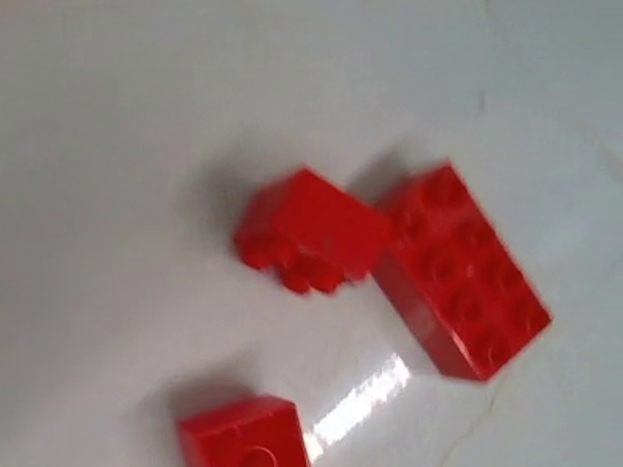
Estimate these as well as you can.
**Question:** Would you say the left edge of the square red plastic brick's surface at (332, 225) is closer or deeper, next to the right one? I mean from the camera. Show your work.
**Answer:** Normal (right, down, forward): x=0.44, y=-0.07, z=-0.90
Result: closer

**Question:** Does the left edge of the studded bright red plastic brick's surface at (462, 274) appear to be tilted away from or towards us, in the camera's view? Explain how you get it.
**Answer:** Normal (right, down, forward): x=0.40, y=-0.11, z=-0.91
Result: towards us

